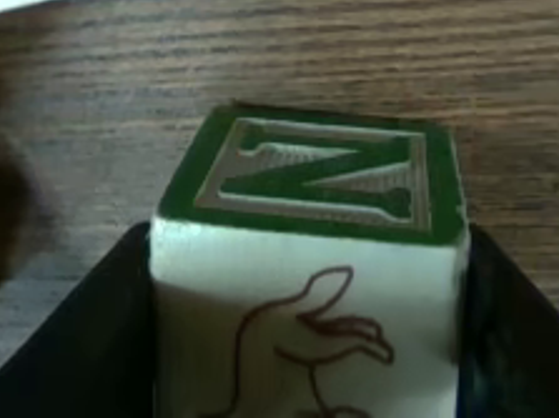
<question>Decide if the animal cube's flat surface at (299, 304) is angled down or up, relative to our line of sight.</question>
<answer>Down.</answer>
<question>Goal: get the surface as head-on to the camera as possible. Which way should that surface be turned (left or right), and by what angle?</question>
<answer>Turn it right by 6 degrees.</answer>
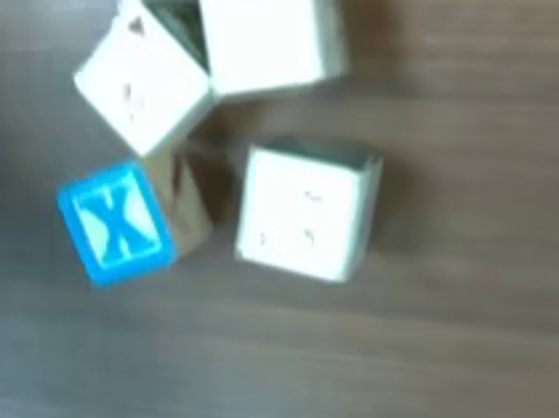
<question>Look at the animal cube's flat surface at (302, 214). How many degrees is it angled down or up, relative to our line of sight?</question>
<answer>Down by 14 degrees.</answer>
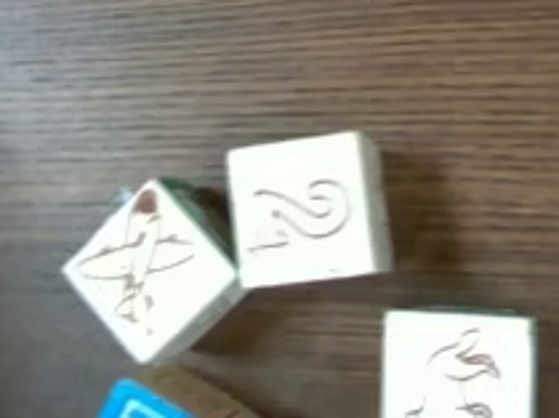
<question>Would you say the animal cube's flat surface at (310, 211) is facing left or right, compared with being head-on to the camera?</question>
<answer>Left.</answer>
